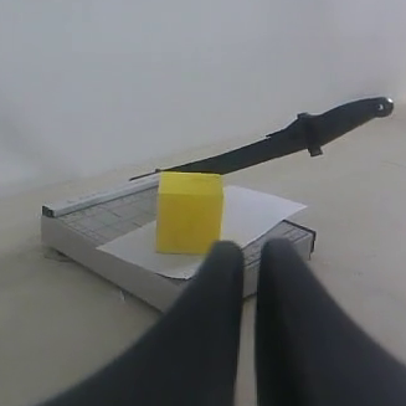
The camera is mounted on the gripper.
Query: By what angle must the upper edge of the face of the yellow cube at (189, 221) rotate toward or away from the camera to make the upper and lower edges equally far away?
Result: turn it away from the camera by 25 degrees
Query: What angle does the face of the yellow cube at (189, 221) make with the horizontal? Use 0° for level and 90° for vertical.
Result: 89 degrees
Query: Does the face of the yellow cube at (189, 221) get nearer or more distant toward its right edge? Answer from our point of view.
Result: nearer
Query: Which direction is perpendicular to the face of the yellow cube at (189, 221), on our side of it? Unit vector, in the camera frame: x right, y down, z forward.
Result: [-0.17, 0.38, -0.91]
